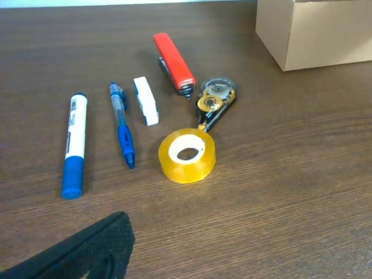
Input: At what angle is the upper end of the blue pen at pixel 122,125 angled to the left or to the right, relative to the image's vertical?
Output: 11° left
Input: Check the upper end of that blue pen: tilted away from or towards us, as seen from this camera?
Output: away
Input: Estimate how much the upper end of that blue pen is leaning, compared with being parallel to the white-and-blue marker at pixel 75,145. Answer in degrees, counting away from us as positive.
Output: 3
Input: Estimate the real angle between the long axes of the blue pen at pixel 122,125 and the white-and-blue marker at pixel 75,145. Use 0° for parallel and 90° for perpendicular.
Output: 5°
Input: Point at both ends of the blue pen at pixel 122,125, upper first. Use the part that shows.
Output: 114,82 and 131,168
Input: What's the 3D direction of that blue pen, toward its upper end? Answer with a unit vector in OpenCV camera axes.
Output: x=-0.26, y=-0.68, z=0.68
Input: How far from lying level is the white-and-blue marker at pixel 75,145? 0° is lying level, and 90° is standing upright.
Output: 2°
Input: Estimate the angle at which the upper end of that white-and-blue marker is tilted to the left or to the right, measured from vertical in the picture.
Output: 4° right
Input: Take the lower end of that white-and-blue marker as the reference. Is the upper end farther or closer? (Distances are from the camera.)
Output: farther
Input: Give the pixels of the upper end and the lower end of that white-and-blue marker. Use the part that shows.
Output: 79,92 and 71,198
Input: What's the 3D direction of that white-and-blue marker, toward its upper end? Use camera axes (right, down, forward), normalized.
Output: x=-0.19, y=-0.73, z=0.65
